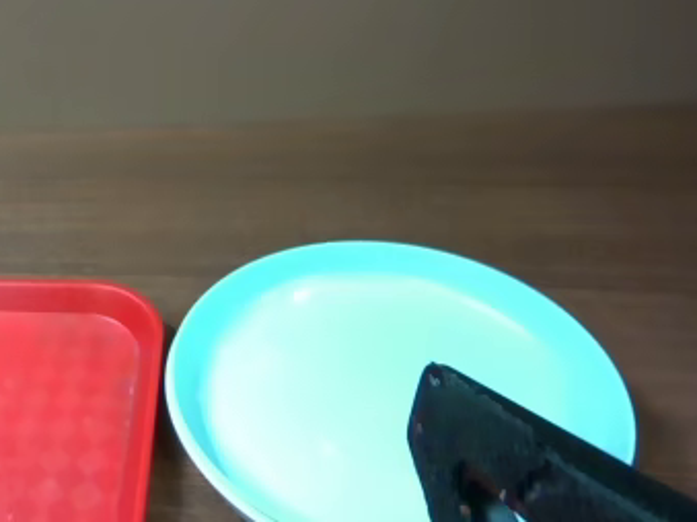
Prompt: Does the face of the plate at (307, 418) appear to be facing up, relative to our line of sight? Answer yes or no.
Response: Yes

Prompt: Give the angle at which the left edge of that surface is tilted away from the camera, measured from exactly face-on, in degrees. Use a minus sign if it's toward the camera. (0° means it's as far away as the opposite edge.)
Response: -6

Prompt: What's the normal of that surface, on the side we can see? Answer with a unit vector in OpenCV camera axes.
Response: x=0.09, y=-0.80, z=-0.60

